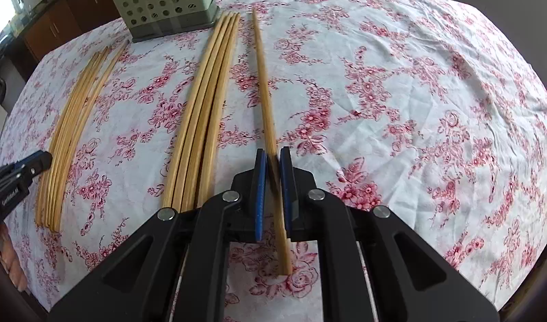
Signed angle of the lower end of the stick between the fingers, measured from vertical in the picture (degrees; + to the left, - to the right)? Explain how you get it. Ends: lower (287, 274); upper (255, 9)
Result: -7
